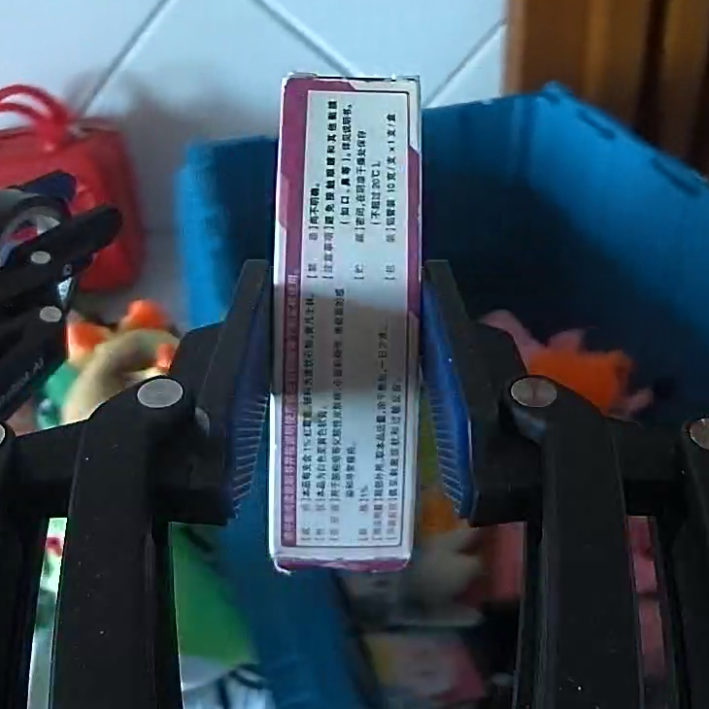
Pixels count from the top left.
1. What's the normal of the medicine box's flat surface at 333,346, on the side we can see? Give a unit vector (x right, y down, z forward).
(0.02, 0.10, -1.00)
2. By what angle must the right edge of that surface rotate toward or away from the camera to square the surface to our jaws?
0°
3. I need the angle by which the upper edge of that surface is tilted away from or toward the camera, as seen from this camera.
5° toward
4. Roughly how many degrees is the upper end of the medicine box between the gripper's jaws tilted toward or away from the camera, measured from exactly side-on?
3° toward
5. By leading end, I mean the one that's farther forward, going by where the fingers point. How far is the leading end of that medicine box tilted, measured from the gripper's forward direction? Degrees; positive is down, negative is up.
-58
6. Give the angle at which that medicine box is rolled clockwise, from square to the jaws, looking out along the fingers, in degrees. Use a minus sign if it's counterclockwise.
2
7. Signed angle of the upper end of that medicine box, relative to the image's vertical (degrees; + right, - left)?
2
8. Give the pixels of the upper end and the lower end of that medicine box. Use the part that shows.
354,75 and 340,572
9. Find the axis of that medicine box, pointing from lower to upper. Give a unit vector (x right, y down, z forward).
(0.03, -0.99, -0.10)
